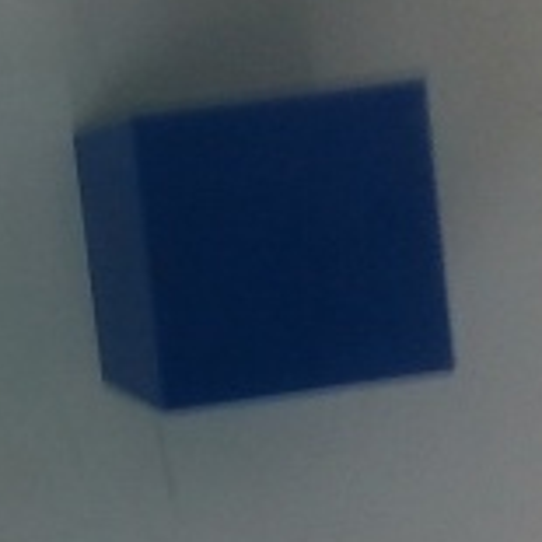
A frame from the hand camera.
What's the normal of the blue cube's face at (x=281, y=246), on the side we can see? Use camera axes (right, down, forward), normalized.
(0.29, 0.01, -0.96)
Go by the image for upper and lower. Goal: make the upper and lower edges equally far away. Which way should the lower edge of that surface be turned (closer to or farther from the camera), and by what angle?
0°
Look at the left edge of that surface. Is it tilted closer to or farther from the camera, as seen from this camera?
closer
